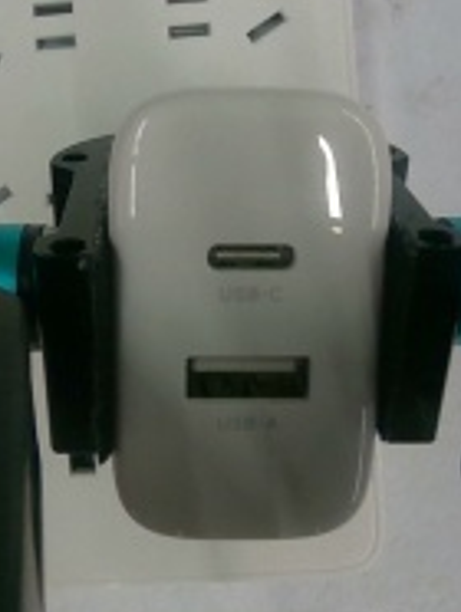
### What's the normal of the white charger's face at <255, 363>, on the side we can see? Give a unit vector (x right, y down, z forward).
[0.07, 0.26, -0.96]

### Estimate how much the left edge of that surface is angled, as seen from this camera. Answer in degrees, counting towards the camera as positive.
6

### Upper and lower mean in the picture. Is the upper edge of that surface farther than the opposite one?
No

